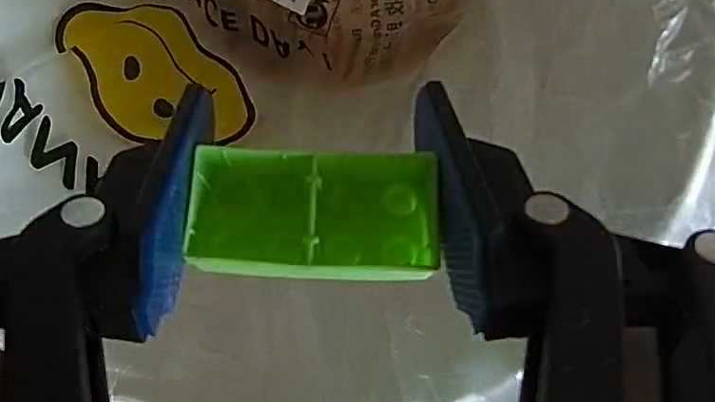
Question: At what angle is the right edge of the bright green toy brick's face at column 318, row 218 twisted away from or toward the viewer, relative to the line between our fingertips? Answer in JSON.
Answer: {"direction": "toward", "degrees": 4}

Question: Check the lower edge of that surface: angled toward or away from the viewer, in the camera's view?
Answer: toward

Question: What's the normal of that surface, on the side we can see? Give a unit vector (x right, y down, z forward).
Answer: [0.00, -0.24, -0.97]

